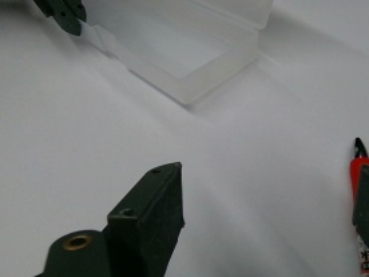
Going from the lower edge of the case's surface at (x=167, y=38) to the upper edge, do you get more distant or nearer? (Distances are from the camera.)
more distant
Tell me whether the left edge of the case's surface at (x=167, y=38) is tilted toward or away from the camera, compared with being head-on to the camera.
away
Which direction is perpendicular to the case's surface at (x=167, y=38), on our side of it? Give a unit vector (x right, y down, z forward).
[-0.21, -0.64, -0.74]
